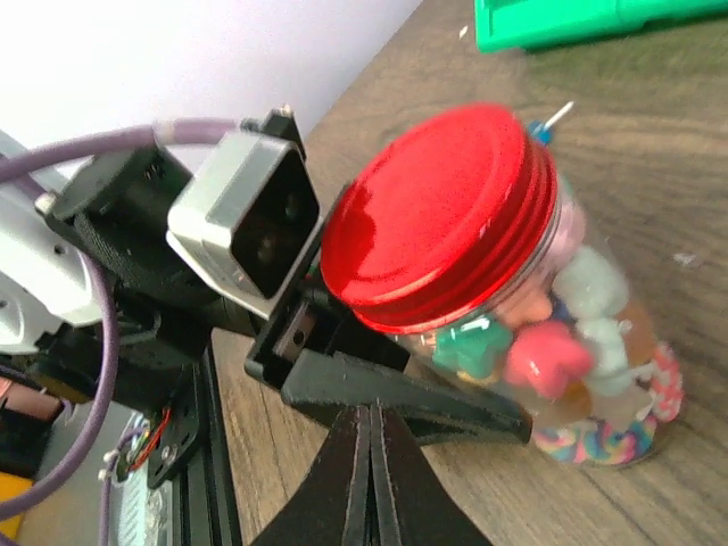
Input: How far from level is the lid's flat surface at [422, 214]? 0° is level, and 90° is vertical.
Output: 2 degrees.
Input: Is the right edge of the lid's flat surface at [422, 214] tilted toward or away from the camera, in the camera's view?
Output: Toward.
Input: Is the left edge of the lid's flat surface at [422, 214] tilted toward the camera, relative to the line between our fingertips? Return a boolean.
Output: False
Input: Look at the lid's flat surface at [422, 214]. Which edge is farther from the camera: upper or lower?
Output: Upper.
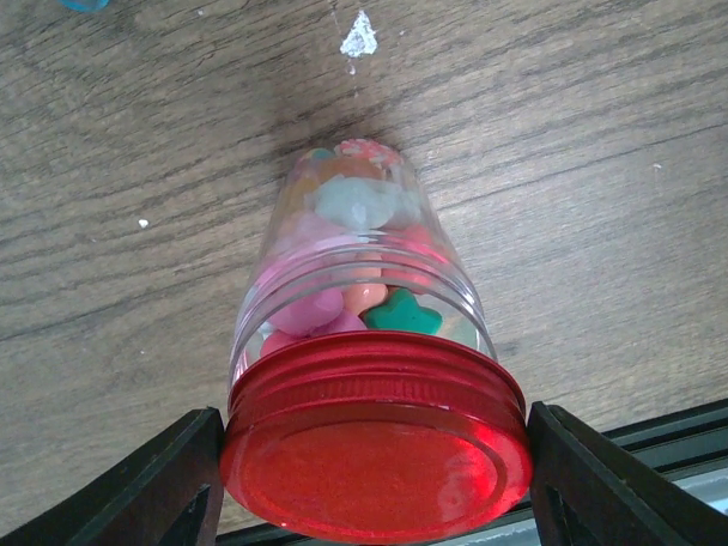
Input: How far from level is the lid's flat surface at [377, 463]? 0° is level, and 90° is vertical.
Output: 12 degrees.
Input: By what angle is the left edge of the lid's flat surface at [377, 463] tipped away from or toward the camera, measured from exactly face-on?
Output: Away by 1 degree.
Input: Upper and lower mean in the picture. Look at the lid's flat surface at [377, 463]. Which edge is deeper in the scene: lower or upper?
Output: Lower.
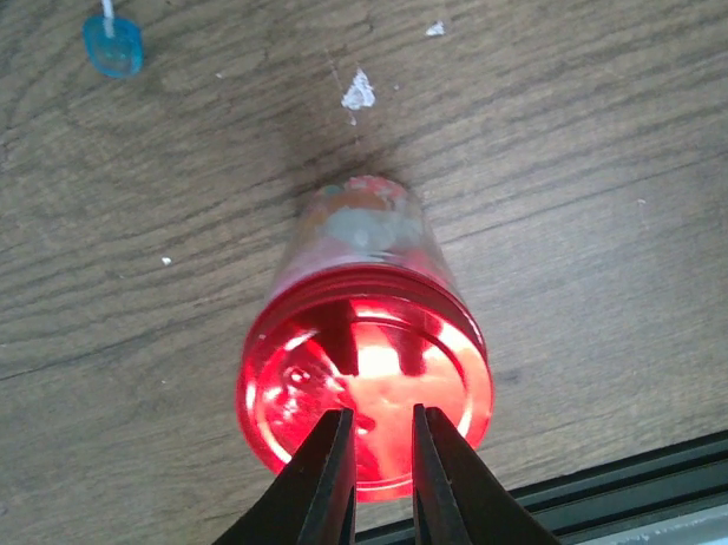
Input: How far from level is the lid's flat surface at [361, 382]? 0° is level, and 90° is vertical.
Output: 3 degrees.
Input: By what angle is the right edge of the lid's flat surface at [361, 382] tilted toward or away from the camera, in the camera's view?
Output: 0 degrees.
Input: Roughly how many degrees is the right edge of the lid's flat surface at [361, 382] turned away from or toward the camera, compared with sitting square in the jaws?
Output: Away by 3 degrees.
